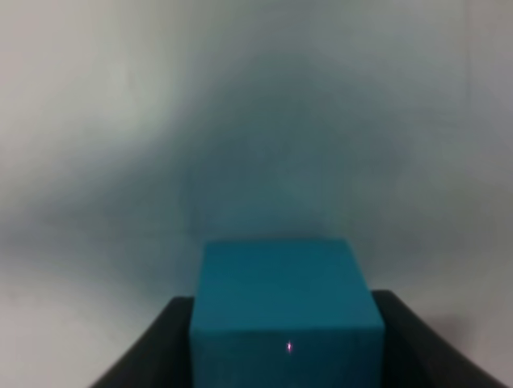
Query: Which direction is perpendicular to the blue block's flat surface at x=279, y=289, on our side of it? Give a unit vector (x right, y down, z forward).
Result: (0.01, -0.92, -0.40)
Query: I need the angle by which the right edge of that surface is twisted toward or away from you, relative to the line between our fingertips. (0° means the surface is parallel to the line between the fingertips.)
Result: 1° away
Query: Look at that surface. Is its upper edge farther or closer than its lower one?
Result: farther
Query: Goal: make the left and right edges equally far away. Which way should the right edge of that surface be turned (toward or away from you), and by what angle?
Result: turn it 3° toward me
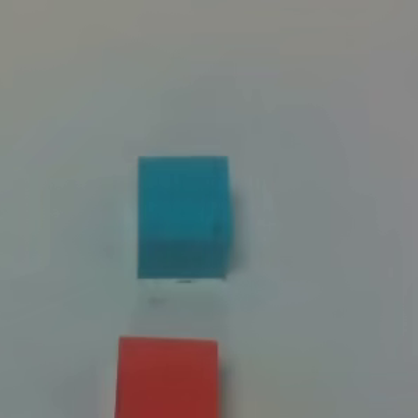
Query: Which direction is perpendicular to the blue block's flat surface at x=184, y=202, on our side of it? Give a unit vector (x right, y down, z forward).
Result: (0.13, -0.51, -0.85)
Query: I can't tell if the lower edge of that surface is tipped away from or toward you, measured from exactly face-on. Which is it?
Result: toward
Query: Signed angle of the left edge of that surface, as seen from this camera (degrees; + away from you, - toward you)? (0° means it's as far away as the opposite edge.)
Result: -7
